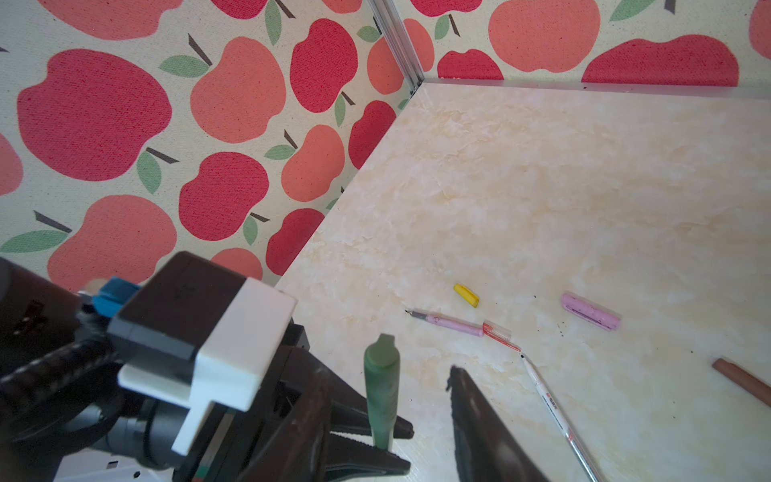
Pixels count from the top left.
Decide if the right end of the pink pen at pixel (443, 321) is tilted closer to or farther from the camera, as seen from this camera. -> closer
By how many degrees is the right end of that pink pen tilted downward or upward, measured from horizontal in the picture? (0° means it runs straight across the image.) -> 16 deg down
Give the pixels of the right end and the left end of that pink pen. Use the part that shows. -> (484, 332) and (405, 310)
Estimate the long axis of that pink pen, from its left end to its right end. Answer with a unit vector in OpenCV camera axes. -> x=0.82, y=0.09, z=-0.57
